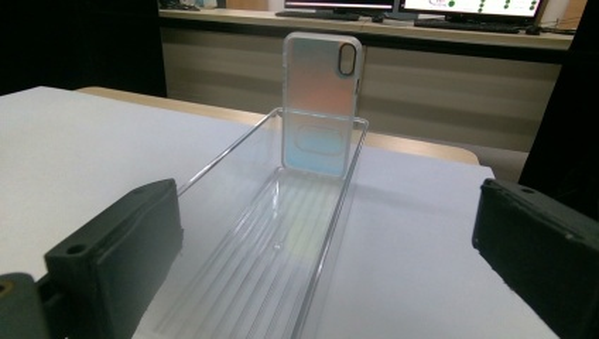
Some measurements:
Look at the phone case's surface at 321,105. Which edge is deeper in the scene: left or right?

left

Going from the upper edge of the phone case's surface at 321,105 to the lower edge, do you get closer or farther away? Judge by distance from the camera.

farther away

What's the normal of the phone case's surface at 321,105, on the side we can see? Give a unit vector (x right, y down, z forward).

[-0.28, 0.48, -0.83]

